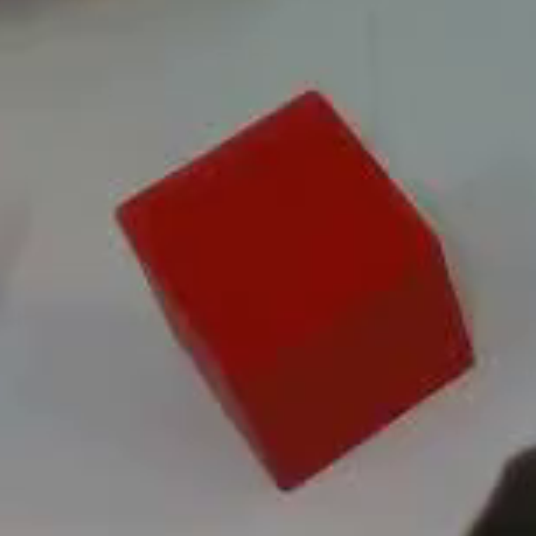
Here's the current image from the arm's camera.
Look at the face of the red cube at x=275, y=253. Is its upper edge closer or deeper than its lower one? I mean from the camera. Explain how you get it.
Normal (right, down, forward): [-0.22, -0.54, -0.81]
Result: Deeper
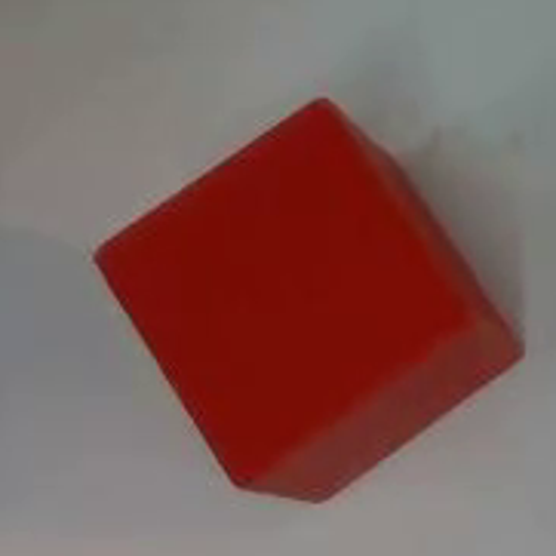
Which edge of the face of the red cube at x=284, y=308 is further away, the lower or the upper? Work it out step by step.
Normal (right, down, forward): [-0.29, -0.20, -0.94]
Result: Upper
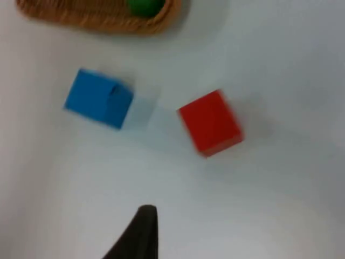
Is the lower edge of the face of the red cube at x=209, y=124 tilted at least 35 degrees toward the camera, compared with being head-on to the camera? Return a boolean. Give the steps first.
Normal (right, down, forward): [-0.22, -0.24, -0.95]
Result: False
